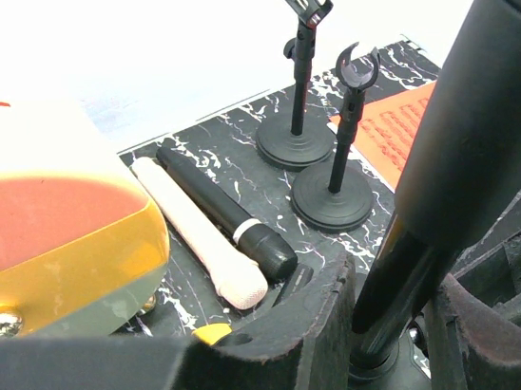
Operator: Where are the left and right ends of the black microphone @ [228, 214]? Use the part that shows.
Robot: [157, 148] and [291, 272]
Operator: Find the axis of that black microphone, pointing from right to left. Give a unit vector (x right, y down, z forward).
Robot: x=-0.62, y=-0.56, z=0.54
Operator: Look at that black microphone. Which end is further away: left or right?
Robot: The left end.
